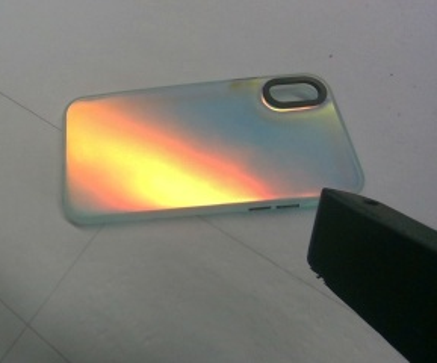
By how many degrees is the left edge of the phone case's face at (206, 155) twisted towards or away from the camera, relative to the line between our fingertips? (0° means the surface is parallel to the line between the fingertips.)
7° away
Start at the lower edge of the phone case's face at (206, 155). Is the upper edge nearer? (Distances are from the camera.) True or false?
False
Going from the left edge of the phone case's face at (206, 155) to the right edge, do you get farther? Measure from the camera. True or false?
True
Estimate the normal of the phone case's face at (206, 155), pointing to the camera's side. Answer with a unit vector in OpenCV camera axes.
x=0.17, y=-0.36, z=-0.92
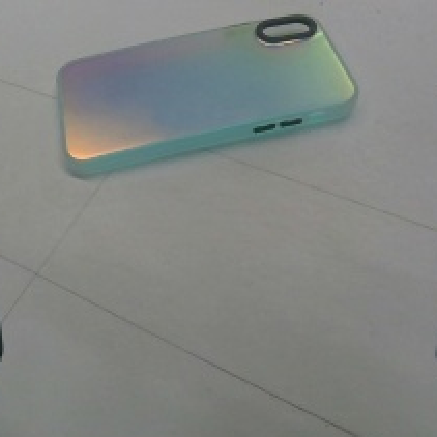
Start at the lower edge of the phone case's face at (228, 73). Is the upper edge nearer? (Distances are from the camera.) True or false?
False
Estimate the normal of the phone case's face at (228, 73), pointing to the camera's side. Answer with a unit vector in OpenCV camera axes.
x=-0.06, y=-0.53, z=-0.85
